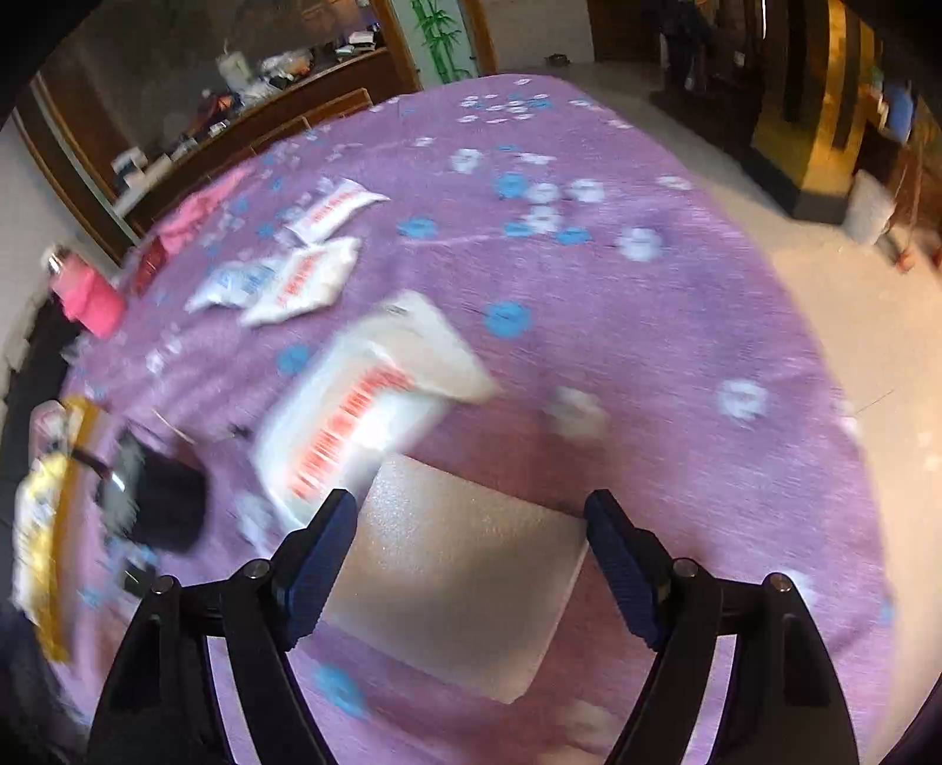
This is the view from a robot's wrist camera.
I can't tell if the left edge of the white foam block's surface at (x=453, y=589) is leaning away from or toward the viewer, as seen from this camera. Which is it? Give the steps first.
Normal (right, down, forward): (-0.17, -0.47, -0.87)
Result: away
